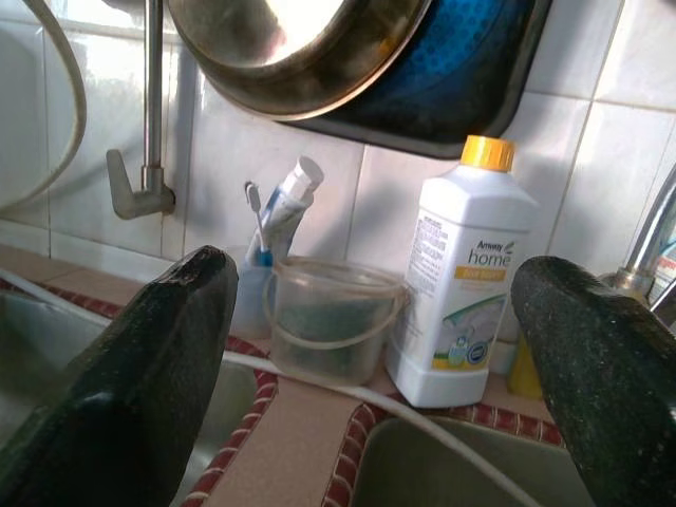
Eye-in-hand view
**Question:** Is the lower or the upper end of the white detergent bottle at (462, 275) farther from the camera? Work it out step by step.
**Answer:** Ends: lower (431, 411); upper (492, 138)
Axis, upper to lower (right, down, forward): x=-0.15, y=0.96, z=0.23
Result: the lower end

